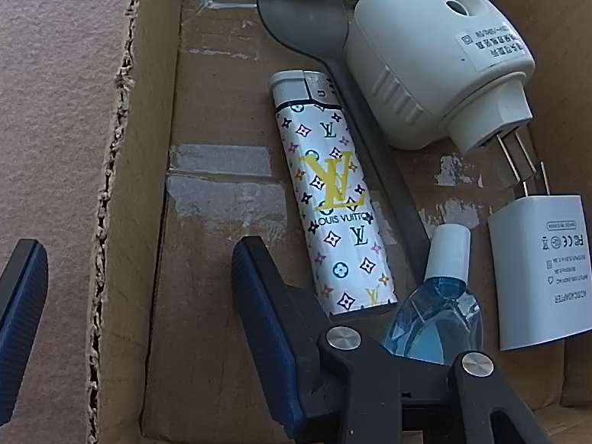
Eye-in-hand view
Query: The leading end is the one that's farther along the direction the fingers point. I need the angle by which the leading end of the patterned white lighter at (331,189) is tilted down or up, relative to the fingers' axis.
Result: up by 40°
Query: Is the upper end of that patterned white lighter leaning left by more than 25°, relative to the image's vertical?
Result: no
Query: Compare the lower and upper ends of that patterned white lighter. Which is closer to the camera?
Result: lower
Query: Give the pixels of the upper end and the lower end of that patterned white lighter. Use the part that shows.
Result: (295,66) and (358,313)
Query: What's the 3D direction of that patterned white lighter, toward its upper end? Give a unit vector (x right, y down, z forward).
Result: (-0.19, -0.91, 0.37)
